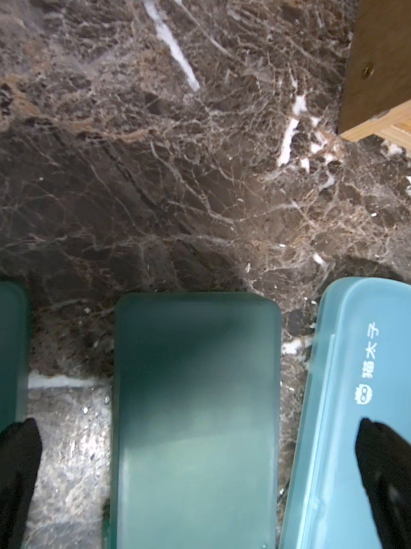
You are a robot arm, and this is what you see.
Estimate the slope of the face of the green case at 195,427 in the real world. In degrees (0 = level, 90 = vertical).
2 deg.
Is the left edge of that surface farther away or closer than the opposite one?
Closer.
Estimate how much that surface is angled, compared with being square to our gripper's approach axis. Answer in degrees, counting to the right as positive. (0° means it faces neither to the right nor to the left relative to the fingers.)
19
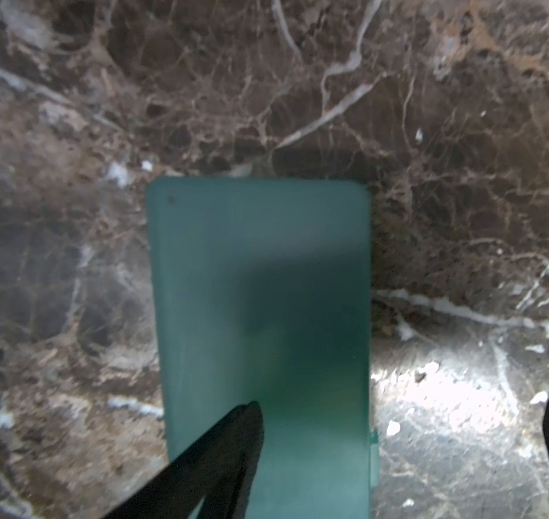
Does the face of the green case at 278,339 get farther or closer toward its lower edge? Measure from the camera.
Farther.
